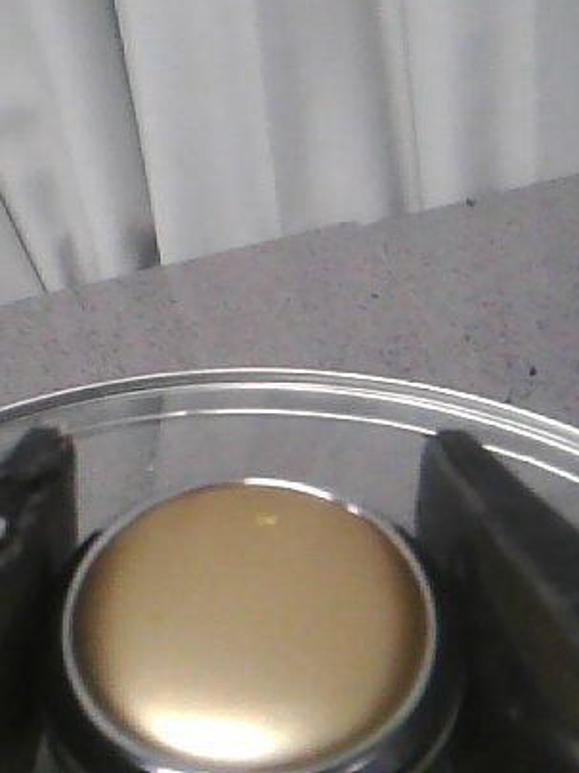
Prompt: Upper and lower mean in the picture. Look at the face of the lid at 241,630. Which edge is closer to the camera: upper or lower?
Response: lower

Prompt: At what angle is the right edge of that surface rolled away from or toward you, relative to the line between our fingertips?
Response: 3 degrees toward

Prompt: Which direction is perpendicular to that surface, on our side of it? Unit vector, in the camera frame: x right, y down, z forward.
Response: [0.01, -0.79, -0.62]

